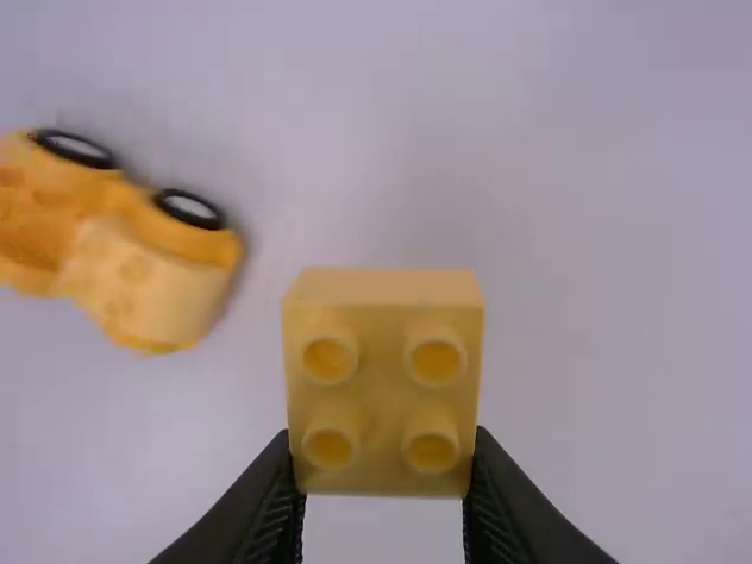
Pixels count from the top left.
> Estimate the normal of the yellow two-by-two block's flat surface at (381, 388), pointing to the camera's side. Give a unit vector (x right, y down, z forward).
x=-0.01, y=0.27, z=-0.96
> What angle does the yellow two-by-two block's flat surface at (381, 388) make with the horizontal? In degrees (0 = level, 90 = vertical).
4 degrees.
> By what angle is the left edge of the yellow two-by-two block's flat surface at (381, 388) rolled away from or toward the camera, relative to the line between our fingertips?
0 degrees.
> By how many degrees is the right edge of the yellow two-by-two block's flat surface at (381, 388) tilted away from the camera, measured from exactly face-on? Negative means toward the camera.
0
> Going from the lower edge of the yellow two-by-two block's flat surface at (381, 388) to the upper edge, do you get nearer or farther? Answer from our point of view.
Nearer.
